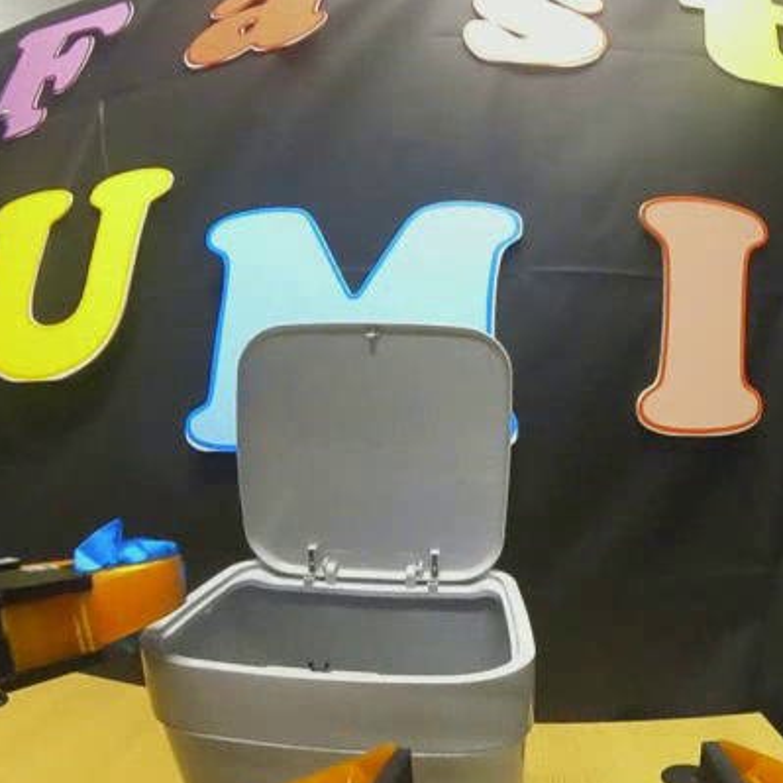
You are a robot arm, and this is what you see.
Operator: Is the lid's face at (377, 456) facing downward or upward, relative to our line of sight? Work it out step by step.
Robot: Normal (right, down, forward): [-0.15, 0.09, -0.98]
Result: Downward.
